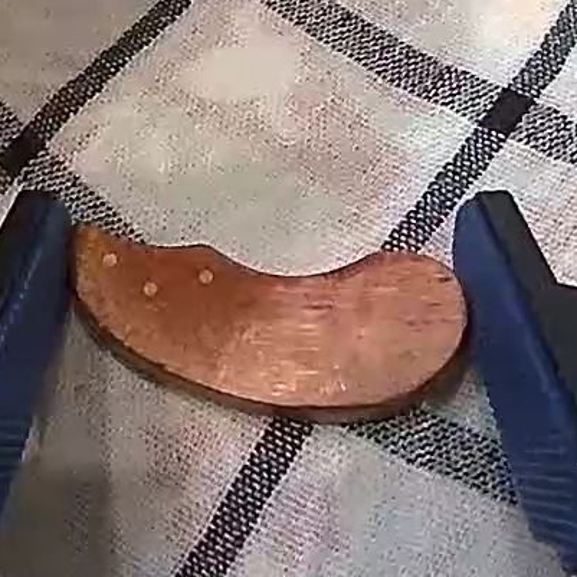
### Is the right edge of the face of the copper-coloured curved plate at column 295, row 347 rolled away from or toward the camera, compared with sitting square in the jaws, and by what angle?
9 degrees toward the camera

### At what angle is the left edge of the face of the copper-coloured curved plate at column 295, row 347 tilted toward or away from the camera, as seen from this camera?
7 degrees away from the camera

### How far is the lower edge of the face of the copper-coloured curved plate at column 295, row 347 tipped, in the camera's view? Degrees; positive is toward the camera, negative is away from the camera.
6

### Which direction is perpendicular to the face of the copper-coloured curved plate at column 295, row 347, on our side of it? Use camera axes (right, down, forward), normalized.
(-0.12, -0.18, -0.98)

